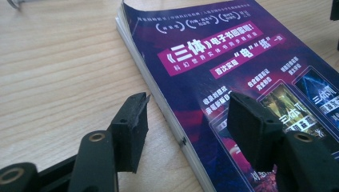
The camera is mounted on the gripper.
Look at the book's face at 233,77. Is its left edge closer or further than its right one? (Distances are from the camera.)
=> Closer.
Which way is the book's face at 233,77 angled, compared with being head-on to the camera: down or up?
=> Up.
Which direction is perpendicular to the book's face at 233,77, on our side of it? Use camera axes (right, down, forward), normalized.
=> [0.18, -0.52, -0.83]
